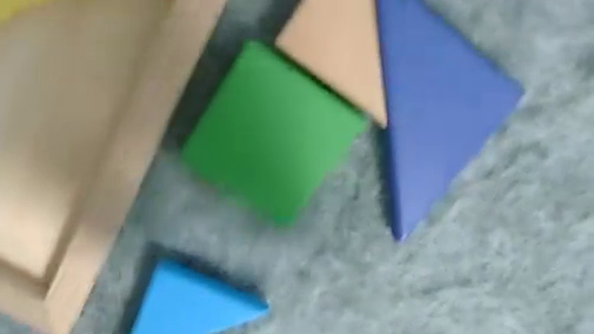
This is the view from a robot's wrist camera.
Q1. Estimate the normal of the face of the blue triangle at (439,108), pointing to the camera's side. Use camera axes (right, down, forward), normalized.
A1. [0.14, 0.15, -0.98]

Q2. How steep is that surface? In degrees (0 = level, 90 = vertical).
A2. 3 degrees

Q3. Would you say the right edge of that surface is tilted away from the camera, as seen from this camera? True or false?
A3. true

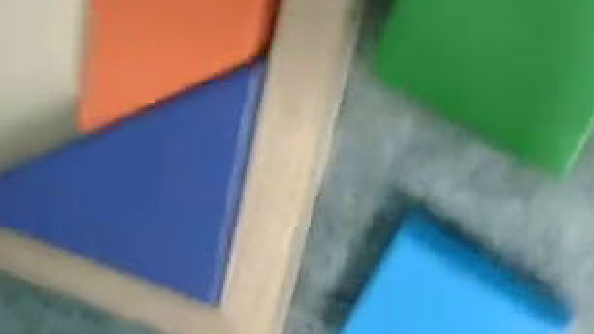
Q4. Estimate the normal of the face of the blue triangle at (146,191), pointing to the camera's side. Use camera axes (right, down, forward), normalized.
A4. [-0.38, 0.36, -0.85]

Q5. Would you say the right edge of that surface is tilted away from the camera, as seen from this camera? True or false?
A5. false

